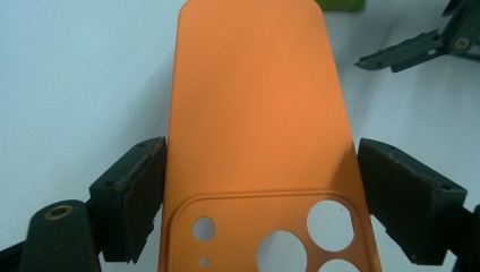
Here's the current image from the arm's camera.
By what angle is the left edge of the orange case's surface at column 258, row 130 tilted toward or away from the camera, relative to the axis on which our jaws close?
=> 2° toward.
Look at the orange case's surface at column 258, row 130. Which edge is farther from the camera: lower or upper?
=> Upper.
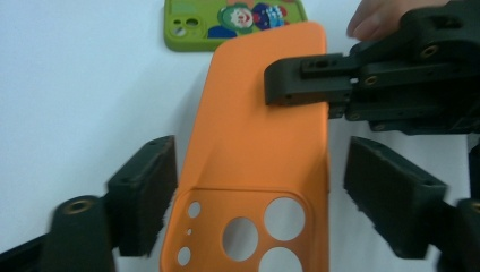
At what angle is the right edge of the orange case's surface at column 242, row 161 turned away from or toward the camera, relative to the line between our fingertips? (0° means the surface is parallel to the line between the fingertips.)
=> 17° toward.
